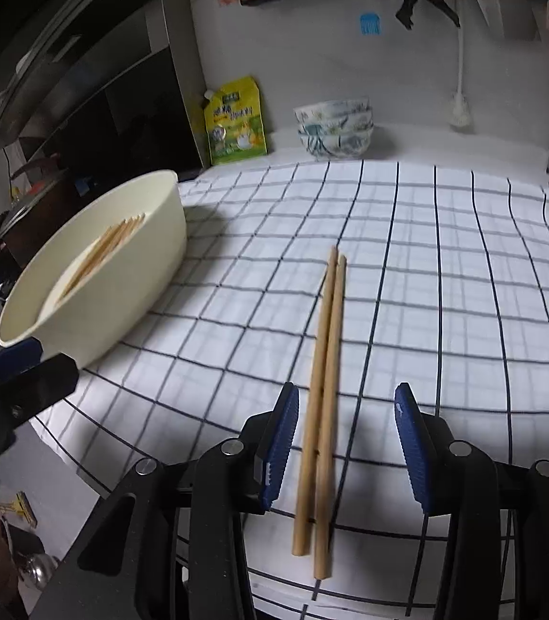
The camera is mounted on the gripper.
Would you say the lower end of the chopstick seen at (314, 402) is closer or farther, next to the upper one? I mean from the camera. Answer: Closer
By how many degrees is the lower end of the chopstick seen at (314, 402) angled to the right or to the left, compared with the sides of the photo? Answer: 6° left
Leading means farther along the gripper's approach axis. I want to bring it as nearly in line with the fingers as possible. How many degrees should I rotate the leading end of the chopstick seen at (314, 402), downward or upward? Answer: Turn it 37° down
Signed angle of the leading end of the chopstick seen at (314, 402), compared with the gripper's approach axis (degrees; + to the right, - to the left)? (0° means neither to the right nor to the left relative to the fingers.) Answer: 4
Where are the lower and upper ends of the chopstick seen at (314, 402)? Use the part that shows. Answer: (299, 555) and (334, 246)
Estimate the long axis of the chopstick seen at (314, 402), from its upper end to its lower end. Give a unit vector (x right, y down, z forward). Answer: (-0.21, 0.75, -0.63)
